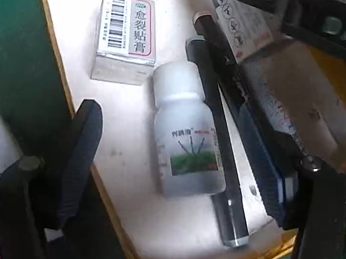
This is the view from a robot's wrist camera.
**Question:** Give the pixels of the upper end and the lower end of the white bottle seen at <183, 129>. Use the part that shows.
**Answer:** <174, 61> and <193, 197>

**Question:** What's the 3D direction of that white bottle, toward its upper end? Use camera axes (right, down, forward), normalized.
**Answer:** [-0.11, -0.92, 0.38]

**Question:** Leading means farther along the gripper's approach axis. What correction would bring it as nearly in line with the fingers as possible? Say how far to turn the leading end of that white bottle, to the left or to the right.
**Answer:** turn it 7° to the right

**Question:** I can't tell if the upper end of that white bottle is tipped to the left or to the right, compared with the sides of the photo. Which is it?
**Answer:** to the left

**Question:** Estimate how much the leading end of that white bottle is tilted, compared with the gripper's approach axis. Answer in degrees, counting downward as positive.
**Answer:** -32

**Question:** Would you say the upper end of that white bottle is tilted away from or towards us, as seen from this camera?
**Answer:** away from us

